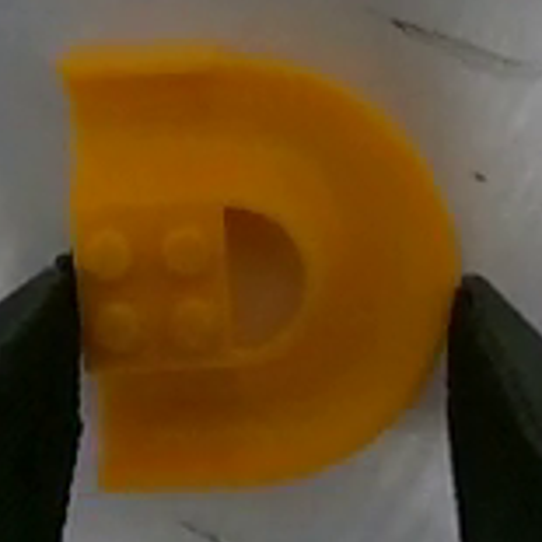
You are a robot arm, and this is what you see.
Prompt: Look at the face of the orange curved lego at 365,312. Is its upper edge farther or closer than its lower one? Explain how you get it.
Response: Normal (right, down, forward): (0.04, 0.29, -0.96)
Result: closer

